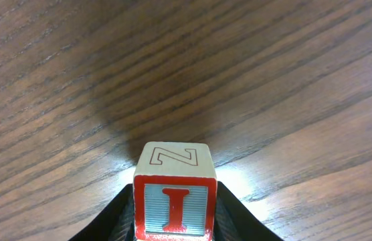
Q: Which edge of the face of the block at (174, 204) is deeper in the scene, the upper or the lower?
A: lower
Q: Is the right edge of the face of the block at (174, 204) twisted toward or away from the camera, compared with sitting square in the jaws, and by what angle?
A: toward by 1°
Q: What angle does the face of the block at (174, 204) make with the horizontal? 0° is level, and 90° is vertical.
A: 5°
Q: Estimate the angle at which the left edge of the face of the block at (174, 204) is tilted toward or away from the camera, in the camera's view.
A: 0°
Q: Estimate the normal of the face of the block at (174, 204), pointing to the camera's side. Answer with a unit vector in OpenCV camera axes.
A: x=0.05, y=0.20, z=-0.98
